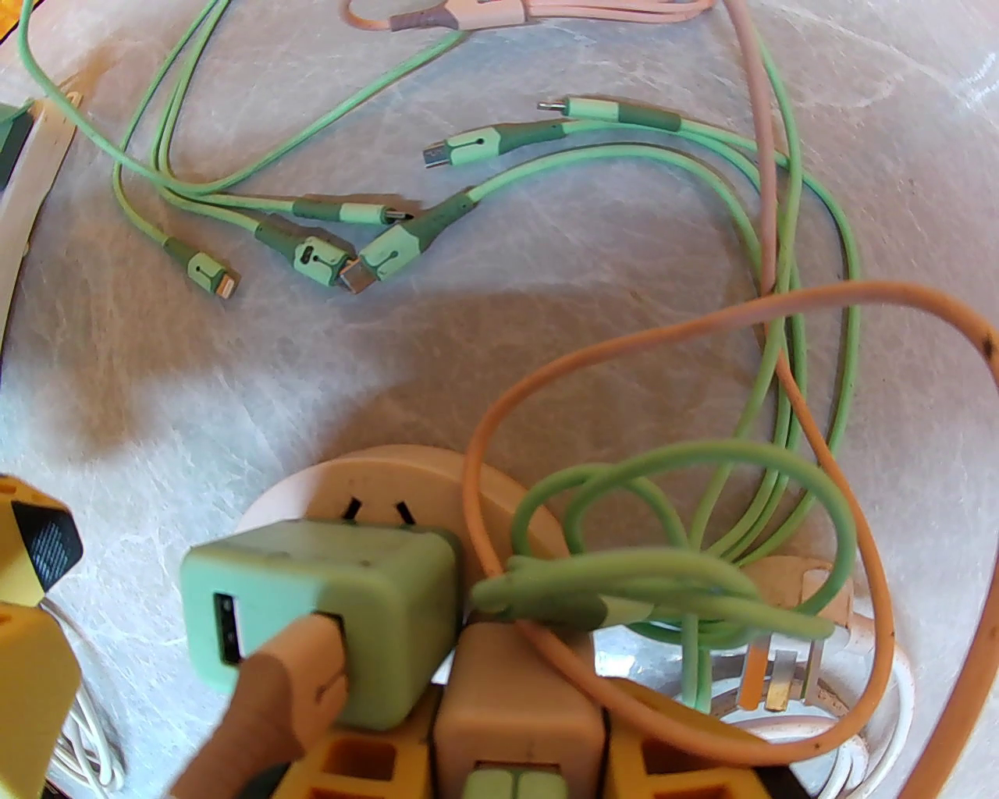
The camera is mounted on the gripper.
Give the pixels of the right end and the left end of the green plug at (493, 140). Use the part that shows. (563, 125) and (423, 160)
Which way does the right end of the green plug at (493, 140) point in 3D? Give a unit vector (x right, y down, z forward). x=0.97, y=-0.25, z=-0.07
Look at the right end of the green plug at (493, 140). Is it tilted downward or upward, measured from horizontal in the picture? up
